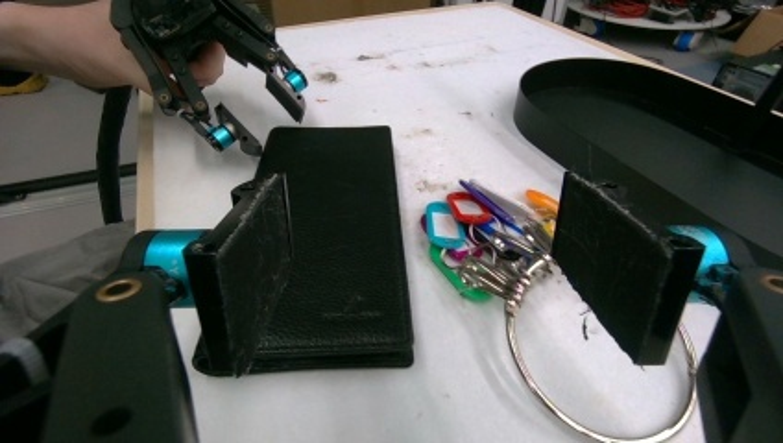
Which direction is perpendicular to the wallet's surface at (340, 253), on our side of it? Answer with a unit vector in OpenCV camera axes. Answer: (0.00, -0.74, -0.67)
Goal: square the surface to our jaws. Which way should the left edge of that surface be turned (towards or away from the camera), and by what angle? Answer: Turn it 1 degree towards the camera.
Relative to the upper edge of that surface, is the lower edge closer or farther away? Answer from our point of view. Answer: Closer.
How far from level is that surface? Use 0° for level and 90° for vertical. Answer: 1 degree.
